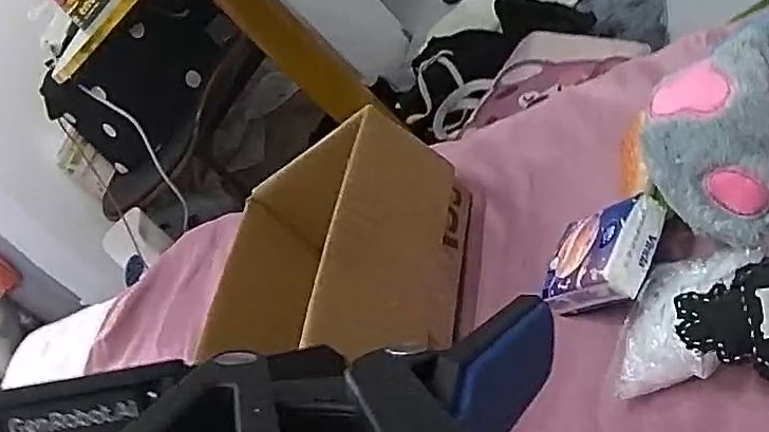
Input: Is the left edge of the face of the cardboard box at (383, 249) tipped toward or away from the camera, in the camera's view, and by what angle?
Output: toward the camera by 39 degrees
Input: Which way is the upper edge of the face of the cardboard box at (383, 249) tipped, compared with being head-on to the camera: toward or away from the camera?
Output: away from the camera
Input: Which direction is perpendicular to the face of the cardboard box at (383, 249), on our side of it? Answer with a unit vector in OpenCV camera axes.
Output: x=0.59, y=-0.42, z=-0.69
